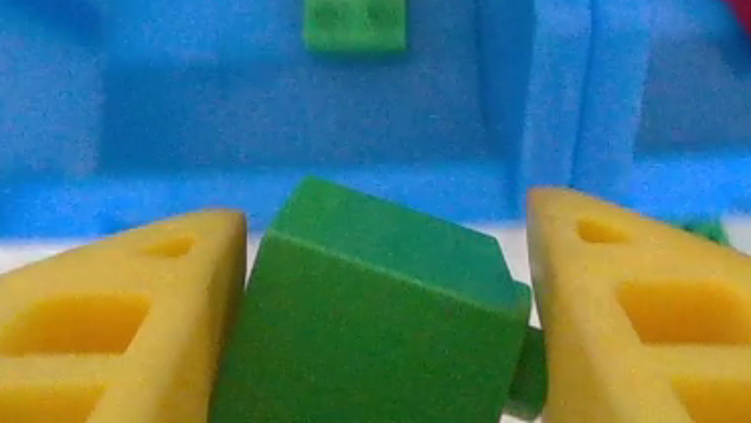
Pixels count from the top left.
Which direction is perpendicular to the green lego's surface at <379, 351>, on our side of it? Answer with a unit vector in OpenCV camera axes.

x=-0.04, y=0.40, z=-0.92

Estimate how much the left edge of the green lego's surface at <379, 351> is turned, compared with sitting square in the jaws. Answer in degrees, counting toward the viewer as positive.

-3

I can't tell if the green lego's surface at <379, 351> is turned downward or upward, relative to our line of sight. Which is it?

Downward

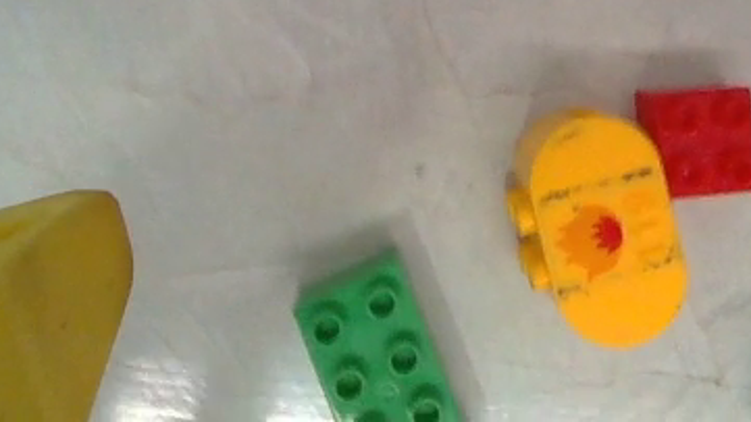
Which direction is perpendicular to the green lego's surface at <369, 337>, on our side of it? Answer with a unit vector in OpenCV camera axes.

x=0.06, y=0.23, z=-0.97

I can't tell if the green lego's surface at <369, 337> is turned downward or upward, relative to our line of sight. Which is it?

Downward

